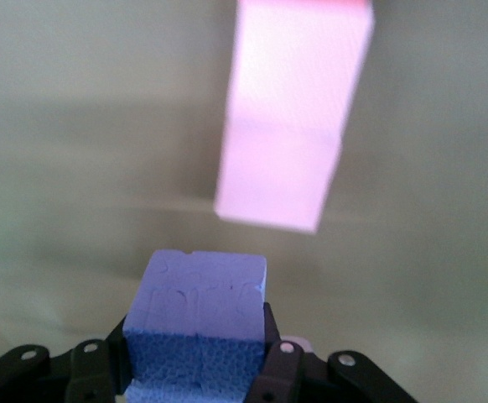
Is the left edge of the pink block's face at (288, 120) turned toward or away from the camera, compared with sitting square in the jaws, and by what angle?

Away from the camera by 7°.

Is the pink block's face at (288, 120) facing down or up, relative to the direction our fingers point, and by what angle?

Down by 23°.

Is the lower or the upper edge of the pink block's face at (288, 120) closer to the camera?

The upper edge.

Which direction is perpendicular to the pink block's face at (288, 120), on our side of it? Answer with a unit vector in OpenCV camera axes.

x=-0.06, y=0.47, z=-0.88

